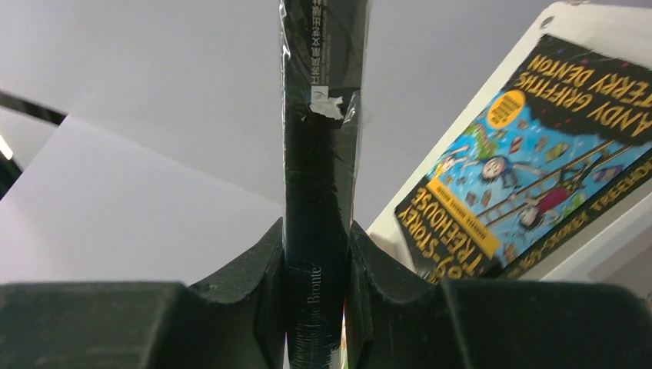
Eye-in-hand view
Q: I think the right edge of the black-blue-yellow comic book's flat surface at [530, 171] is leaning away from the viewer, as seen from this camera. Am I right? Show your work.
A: Normal (right, down, forward): (-0.86, -0.41, -0.30)
Result: no
